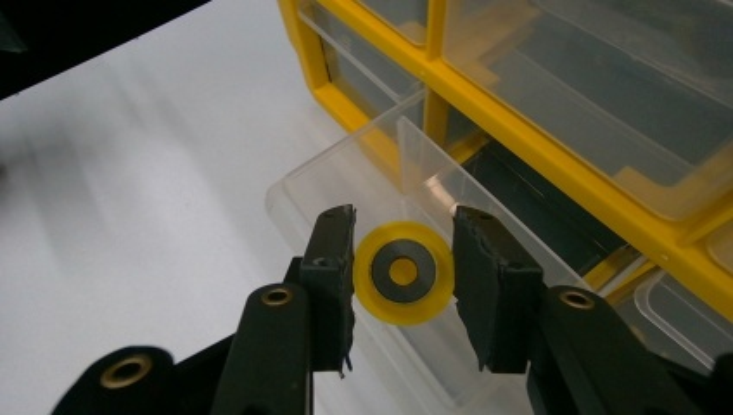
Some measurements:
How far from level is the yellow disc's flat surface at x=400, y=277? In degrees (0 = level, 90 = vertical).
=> 14 deg.
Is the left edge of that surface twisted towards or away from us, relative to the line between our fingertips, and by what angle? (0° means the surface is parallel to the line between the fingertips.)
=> 3 deg towards us.
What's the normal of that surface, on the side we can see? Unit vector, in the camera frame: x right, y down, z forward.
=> [0.06, -0.31, -0.95]
